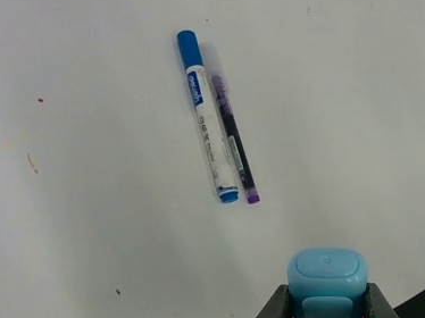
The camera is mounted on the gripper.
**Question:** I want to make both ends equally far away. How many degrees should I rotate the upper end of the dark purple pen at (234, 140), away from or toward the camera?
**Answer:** turn it toward the camera by 19 degrees

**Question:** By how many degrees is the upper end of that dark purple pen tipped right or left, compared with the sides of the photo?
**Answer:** left by 17 degrees

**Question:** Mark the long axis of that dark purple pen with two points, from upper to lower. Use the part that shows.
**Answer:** (214, 74) and (254, 203)

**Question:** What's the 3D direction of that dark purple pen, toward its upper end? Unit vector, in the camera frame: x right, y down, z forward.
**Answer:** x=-0.26, y=-0.92, z=0.30

